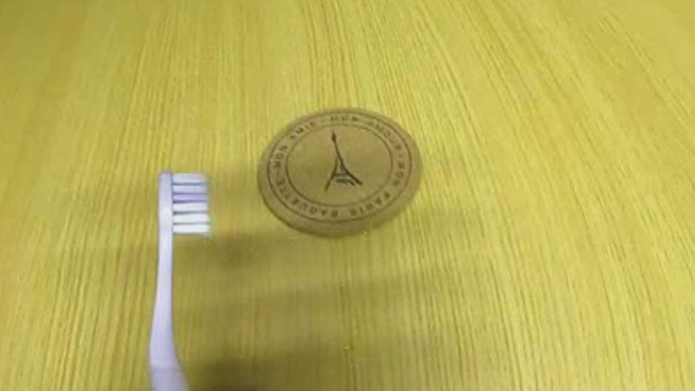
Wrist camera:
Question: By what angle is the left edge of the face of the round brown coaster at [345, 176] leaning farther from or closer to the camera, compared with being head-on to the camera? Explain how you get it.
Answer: Normal (right, down, forward): (-0.07, -0.53, -0.84)
Result: Farther from the camera by 5 degrees.

